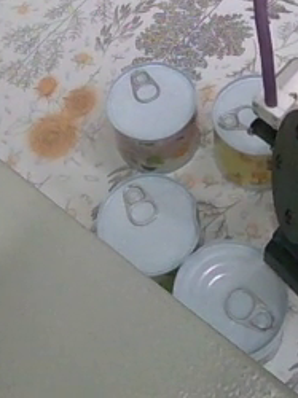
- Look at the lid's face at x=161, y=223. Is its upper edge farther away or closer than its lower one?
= farther away
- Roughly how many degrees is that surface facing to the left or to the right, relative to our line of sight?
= 6° to the left
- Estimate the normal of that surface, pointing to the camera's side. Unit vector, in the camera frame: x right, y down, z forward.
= (-0.11, -0.39, -0.92)
